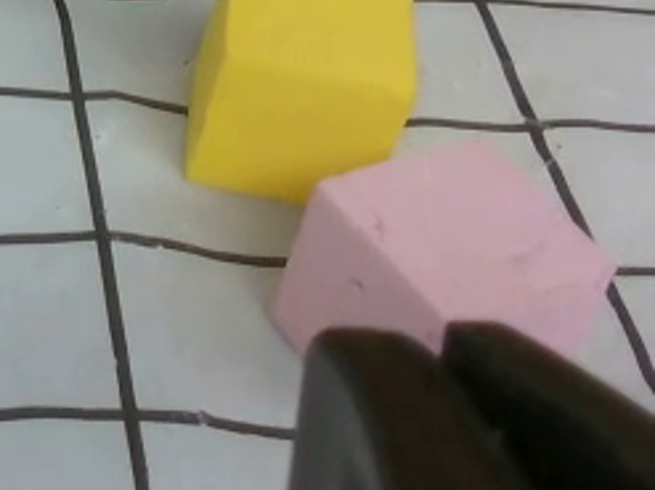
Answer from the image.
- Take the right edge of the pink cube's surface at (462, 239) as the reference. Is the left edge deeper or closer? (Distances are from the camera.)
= closer
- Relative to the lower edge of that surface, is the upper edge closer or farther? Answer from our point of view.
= farther
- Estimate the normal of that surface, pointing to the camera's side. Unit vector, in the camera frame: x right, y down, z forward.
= (0.27, -0.66, -0.70)
